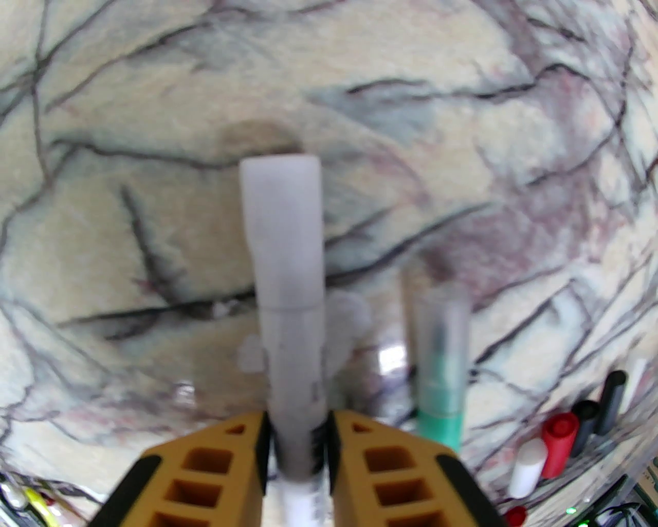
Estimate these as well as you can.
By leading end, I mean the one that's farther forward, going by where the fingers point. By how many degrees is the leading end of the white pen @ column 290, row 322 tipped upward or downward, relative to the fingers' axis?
up by 75 degrees
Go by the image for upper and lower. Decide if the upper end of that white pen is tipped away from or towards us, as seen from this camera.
towards
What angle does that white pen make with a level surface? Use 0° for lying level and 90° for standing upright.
0 degrees
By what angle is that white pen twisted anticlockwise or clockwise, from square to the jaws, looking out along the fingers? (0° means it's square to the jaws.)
anticlockwise by 4 degrees
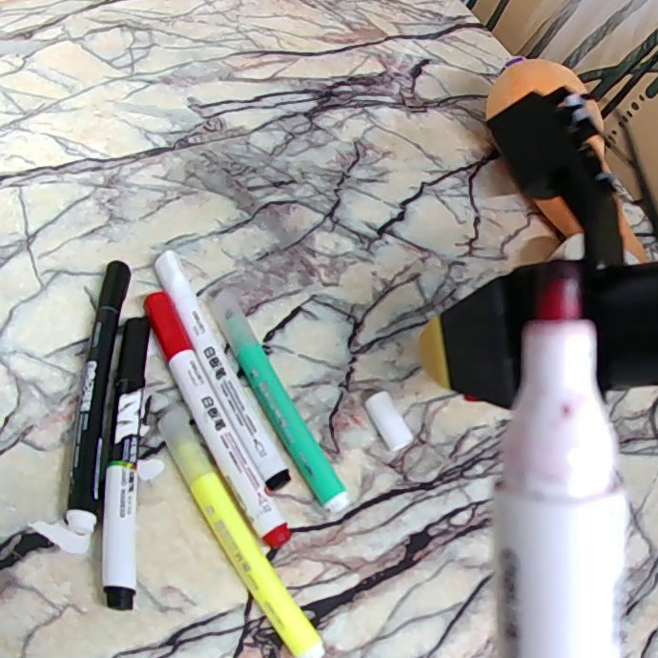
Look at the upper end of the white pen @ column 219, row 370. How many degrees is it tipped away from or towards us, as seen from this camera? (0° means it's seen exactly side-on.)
away by 23 degrees
